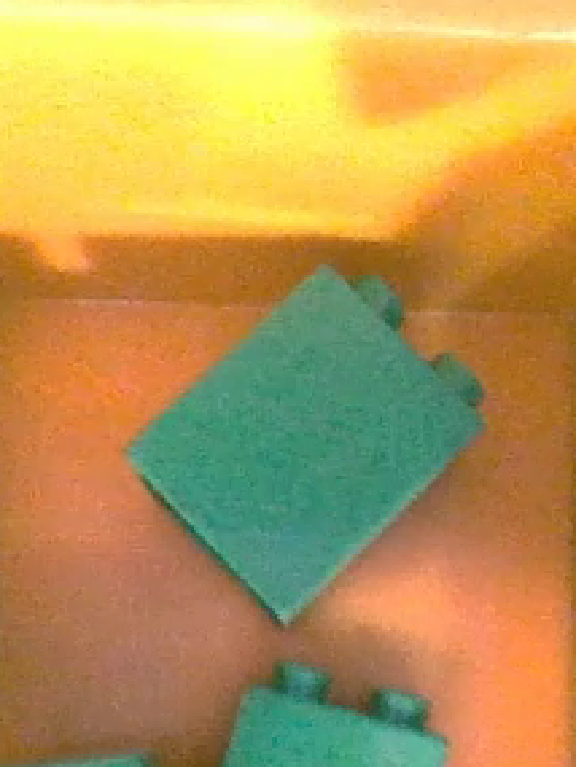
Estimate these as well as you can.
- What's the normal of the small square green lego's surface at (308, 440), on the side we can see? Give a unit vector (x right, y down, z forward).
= [0.03, -0.27, -0.96]
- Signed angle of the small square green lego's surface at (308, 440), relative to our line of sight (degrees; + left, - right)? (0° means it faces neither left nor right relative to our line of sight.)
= -3
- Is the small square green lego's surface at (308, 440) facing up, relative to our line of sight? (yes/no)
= Yes
